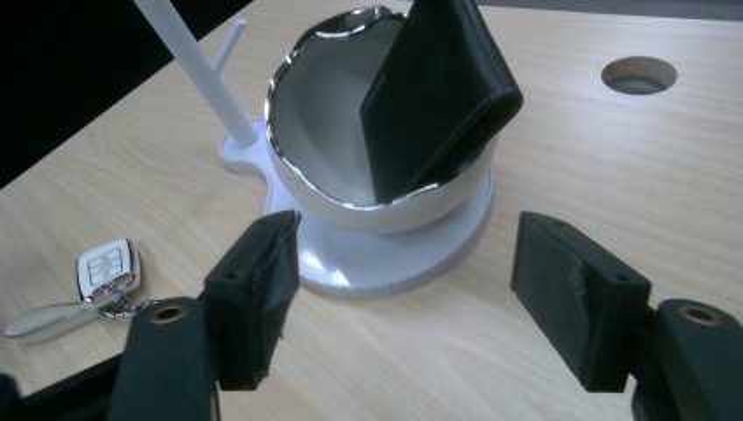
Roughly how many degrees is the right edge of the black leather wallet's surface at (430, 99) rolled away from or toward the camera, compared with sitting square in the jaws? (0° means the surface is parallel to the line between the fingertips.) Toward the camera by 63°.
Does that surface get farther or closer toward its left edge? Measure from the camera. Farther.
